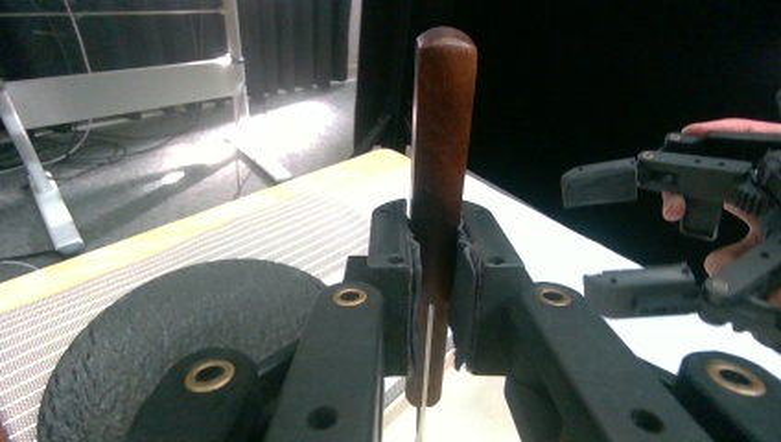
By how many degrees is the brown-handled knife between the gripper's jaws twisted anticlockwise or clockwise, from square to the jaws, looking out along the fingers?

0 degrees

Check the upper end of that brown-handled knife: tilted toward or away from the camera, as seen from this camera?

toward the camera

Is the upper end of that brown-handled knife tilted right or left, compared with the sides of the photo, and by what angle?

right by 2 degrees

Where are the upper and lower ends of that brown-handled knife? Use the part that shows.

[445, 28] and [429, 407]

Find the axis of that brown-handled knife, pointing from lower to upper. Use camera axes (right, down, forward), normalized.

x=0.00, y=-0.93, z=-0.37

